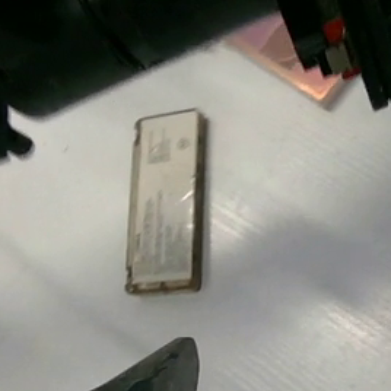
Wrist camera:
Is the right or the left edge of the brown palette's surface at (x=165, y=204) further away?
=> left
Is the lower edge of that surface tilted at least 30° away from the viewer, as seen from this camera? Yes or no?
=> no
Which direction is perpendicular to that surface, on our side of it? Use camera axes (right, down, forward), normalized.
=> [-0.48, -0.33, -0.81]
